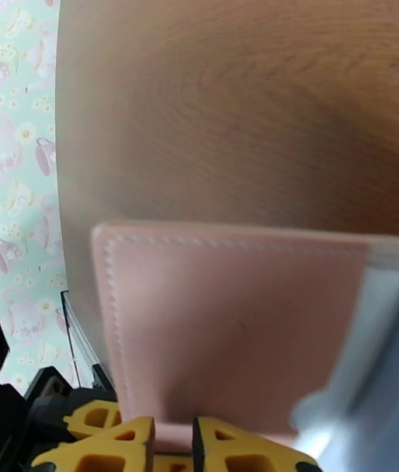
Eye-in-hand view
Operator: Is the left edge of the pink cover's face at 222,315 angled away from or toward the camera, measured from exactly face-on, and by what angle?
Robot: 1° away from the camera
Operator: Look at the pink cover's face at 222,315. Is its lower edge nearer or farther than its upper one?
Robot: farther
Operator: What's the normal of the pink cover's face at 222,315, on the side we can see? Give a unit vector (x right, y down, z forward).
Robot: [-0.07, 0.34, -0.94]
